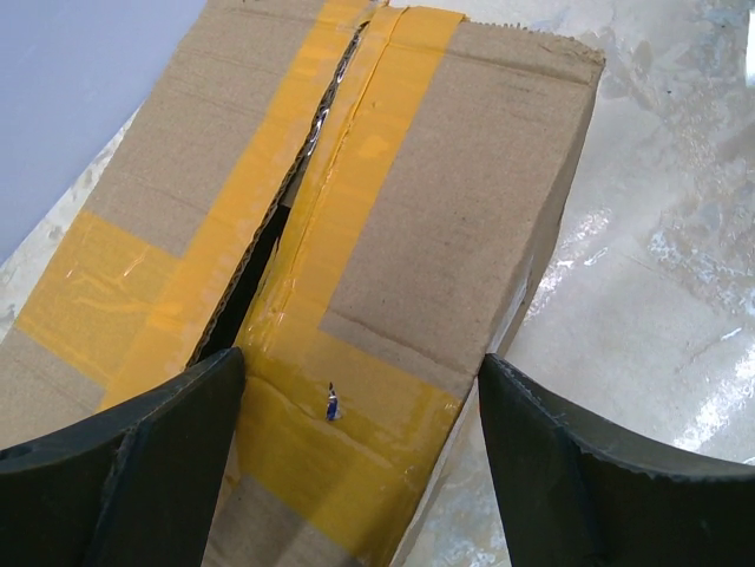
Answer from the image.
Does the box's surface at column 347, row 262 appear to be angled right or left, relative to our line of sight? Left
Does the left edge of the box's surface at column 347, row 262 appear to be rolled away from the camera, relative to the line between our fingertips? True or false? True
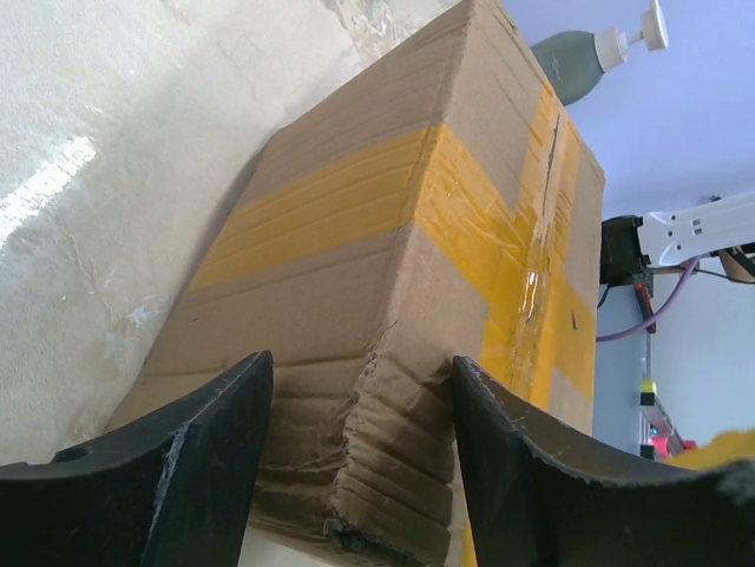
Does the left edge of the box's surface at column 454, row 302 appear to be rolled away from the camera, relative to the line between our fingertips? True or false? False
